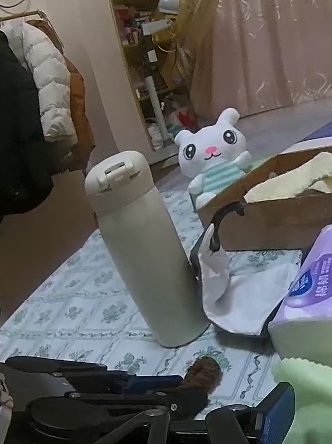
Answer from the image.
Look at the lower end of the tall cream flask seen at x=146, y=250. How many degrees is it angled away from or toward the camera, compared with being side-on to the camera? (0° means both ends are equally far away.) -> Away by 16°
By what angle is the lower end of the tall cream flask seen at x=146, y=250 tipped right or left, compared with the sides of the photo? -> Right by 25°
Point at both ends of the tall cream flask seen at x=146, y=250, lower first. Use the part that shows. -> x=193, y=339 and x=107, y=158
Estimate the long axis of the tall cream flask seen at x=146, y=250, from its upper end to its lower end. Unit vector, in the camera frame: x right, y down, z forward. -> (0.41, 0.89, 0.21)
